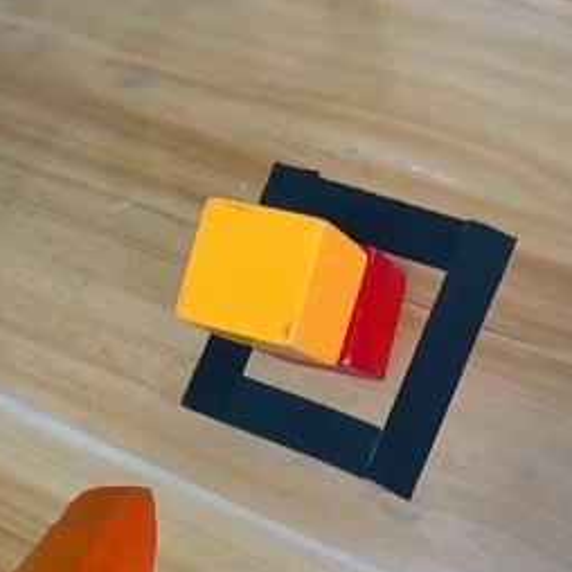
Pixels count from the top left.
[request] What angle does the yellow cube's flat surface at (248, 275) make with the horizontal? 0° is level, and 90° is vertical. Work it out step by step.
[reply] Normal (right, down, forward): x=-0.40, y=-0.23, z=-0.89
Up: x=-0.38, y=-0.25, z=-0.89
Result: 2°
